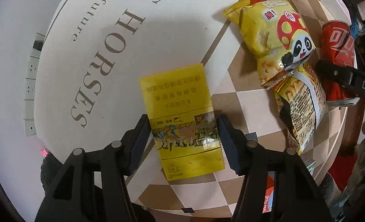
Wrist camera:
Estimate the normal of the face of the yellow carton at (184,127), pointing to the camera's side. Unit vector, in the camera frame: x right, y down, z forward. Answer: (0.04, 0.13, -0.99)
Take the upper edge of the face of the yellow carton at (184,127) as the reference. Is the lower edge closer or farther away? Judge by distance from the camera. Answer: farther away
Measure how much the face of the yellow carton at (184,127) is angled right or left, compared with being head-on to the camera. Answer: right by 3°
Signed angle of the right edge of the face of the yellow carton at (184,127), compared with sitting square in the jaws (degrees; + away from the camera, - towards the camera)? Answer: 2
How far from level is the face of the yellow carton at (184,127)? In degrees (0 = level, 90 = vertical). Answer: 2°
